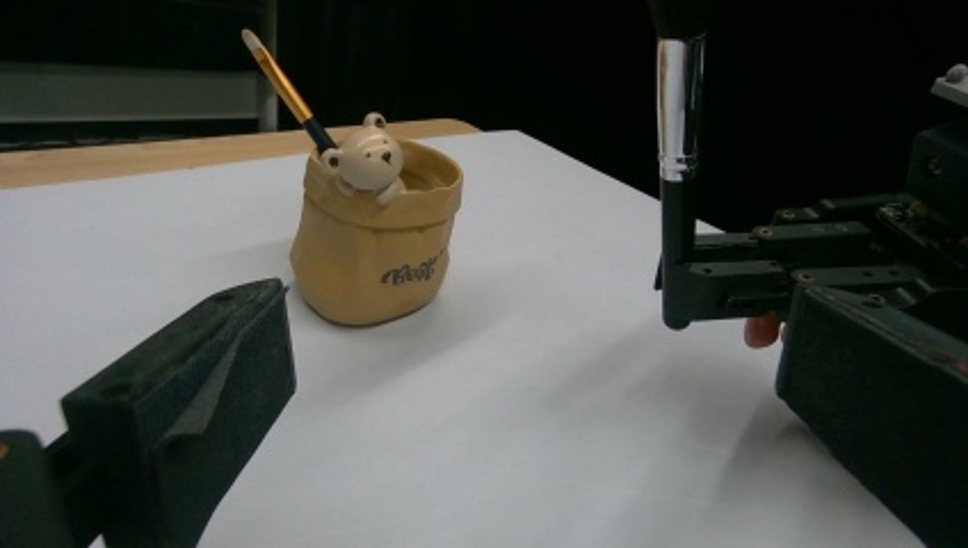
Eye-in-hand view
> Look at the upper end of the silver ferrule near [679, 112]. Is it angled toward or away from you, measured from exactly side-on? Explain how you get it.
Ends: upper [684, 37]; lower [675, 181]
Axis, lower to upper (right, down, forward): [-0.18, -0.76, -0.62]
Result: Toward
